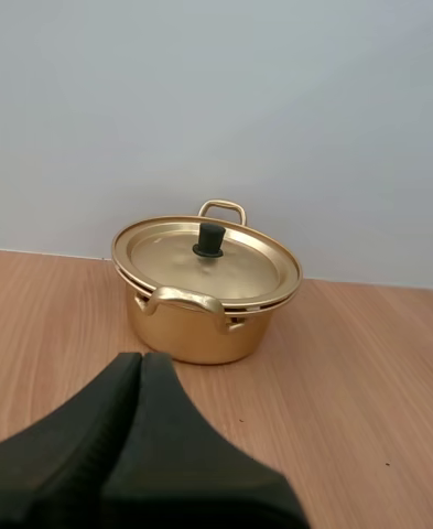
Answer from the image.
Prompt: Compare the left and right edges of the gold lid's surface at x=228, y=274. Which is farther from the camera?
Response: The right edge

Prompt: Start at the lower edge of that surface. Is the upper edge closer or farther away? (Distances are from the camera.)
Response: Farther away

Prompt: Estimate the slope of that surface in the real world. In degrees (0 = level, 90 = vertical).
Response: 1°

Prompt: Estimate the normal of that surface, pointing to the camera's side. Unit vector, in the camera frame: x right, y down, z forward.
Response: [0.18, -0.89, -0.43]

